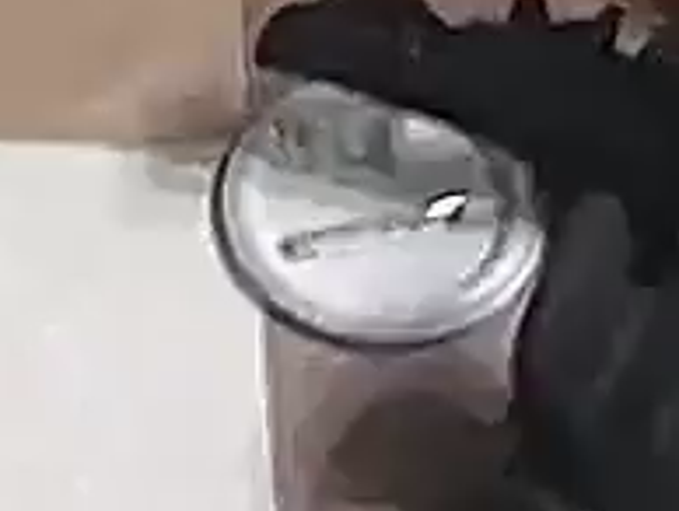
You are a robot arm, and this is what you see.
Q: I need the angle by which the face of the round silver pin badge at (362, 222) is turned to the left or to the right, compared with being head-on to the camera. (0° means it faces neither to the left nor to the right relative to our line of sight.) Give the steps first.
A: Normal (right, down, forward): (0.08, -0.39, -0.92)
Result: To the right by 6°
